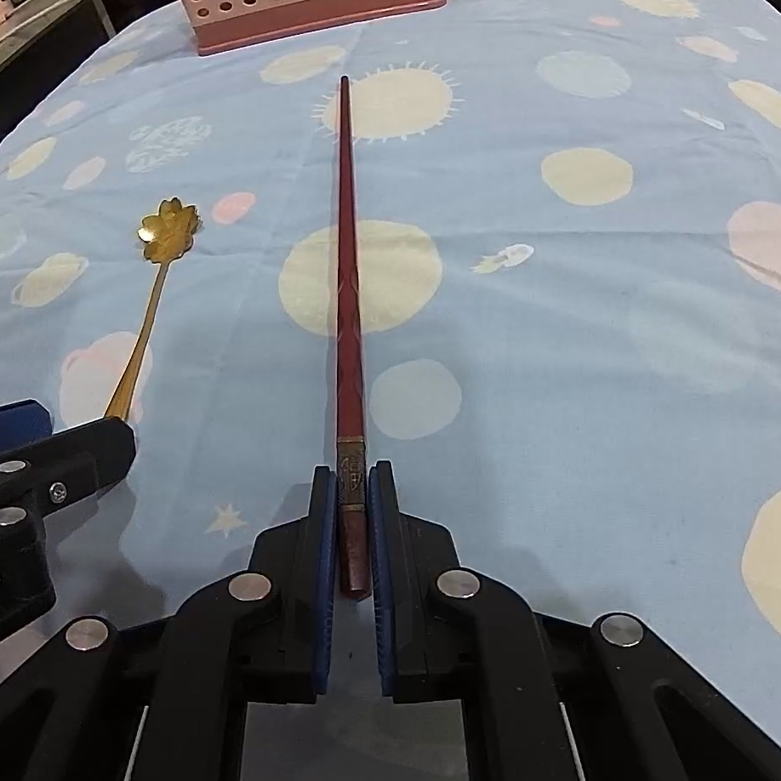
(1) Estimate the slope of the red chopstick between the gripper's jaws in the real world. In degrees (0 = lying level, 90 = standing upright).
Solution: 1°
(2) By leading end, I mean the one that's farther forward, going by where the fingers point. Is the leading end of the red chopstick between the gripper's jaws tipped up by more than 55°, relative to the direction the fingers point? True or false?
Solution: false
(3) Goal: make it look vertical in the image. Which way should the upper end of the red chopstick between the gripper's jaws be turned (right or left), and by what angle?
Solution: turn it right by 1°
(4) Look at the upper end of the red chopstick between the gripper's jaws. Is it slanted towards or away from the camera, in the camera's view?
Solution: away
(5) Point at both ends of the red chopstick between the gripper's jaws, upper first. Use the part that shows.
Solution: (344,76) and (353,599)
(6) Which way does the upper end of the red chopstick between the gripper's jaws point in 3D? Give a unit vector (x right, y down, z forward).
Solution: x=-0.06, y=-0.85, z=0.52
